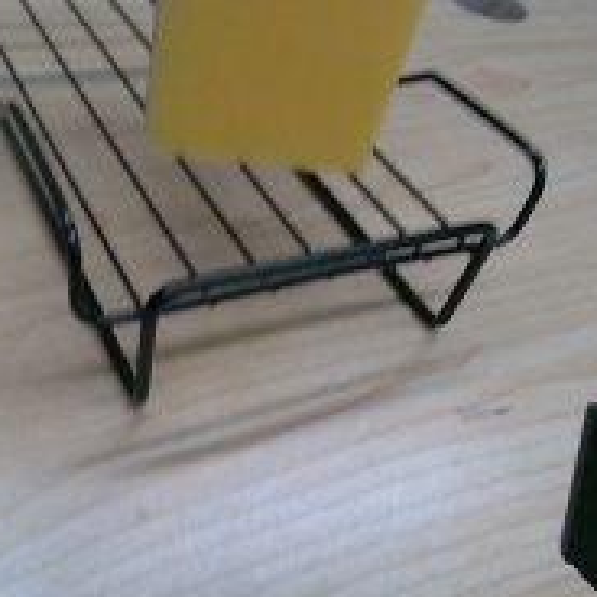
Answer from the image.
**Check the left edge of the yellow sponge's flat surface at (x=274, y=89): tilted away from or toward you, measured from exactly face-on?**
toward

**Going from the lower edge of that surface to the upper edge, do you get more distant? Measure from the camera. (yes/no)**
no

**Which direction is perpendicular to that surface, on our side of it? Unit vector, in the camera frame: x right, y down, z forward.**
(0.16, 0.68, -0.72)

